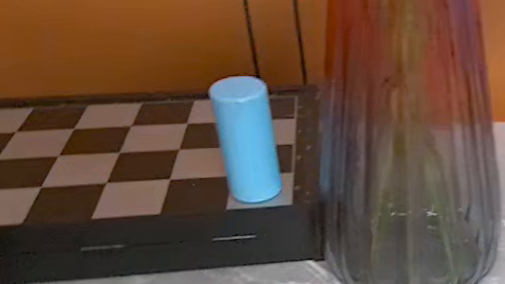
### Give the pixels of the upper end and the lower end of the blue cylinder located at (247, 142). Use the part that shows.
(237, 76) and (258, 204)

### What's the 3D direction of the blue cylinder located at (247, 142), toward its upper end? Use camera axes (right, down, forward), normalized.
(-0.11, -0.90, -0.42)

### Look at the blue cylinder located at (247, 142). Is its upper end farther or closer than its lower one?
Closer.

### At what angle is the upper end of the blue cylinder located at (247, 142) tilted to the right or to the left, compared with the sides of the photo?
Left by 9°.

